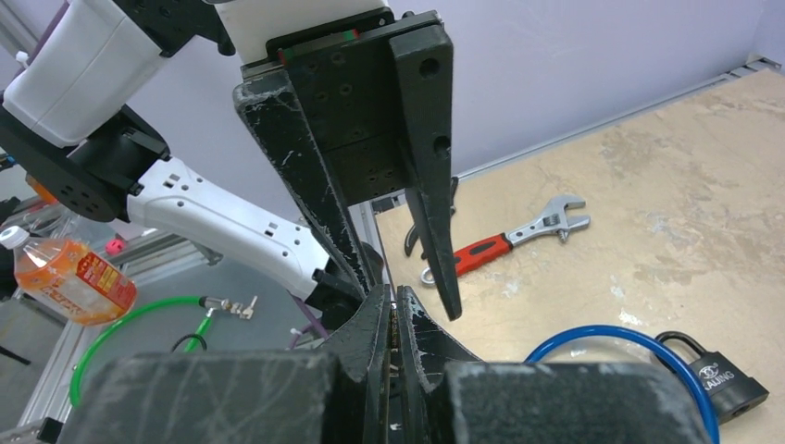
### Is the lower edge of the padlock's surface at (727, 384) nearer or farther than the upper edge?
Nearer

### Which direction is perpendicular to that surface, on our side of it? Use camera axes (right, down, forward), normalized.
[-0.32, -0.71, -0.63]

